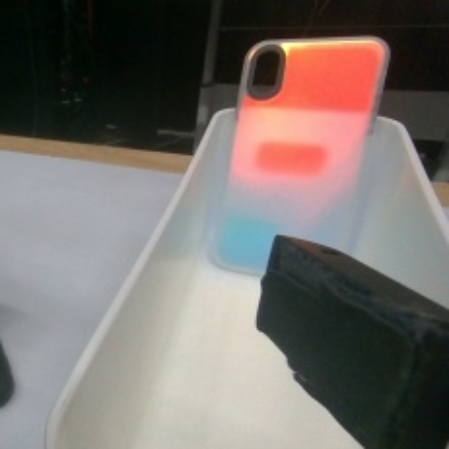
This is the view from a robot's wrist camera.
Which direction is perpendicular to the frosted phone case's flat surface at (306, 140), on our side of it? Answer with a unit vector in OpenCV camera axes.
[0.02, 0.24, -0.97]

